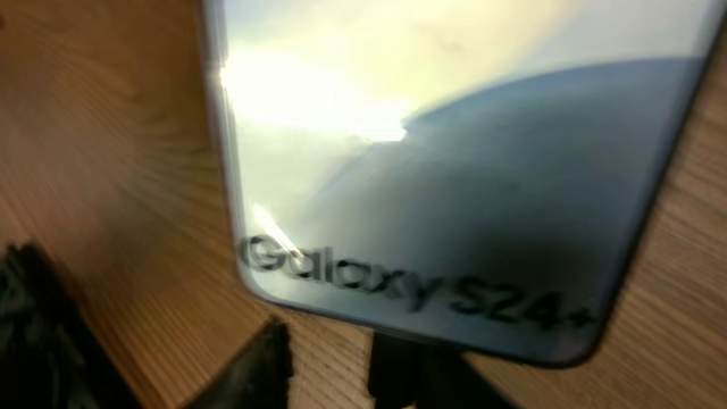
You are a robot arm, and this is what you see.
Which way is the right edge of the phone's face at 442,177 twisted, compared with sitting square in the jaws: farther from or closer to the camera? Closer.
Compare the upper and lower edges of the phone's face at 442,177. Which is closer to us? Upper.
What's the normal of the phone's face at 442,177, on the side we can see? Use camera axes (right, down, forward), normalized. x=-0.26, y=0.38, z=-0.89
